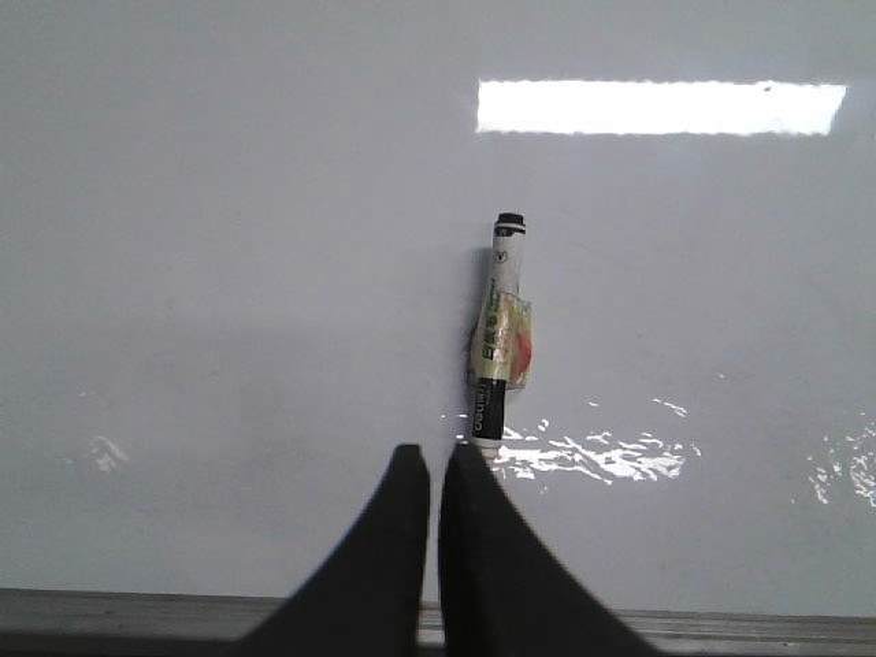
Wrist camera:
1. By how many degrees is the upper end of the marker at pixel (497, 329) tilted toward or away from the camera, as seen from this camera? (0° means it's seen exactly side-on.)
Away from the camera by 3°.
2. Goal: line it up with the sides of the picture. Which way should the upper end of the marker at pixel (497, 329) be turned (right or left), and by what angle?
Turn it left by 6°.
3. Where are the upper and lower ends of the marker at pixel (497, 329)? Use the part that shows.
(509, 212) and (485, 447)
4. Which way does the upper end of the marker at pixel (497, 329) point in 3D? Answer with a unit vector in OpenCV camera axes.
(0.11, -0.99, 0.05)
